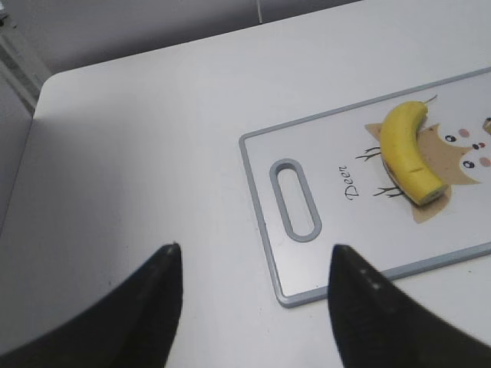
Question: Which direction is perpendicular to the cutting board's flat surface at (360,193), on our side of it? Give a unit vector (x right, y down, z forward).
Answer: [-0.17, -0.52, -0.84]

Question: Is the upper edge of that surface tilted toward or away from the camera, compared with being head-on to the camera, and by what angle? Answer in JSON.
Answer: {"direction": "away", "degrees": 30}

